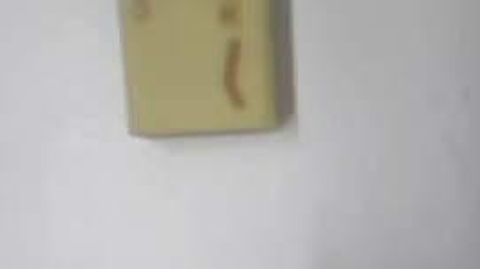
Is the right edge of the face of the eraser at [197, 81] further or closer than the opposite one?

closer

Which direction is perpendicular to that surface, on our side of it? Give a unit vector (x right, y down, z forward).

(-0.12, 0.04, -0.99)

